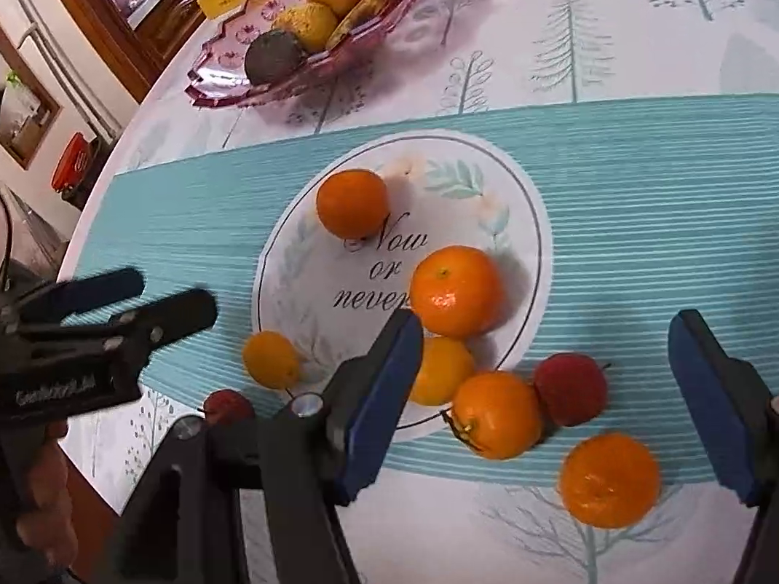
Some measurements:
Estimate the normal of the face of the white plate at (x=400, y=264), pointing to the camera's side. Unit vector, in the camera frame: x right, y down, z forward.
[-0.45, -0.37, -0.81]
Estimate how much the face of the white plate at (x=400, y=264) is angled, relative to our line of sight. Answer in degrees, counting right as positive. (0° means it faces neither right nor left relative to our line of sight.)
-28
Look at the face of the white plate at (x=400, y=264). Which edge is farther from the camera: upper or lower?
The upper edge.
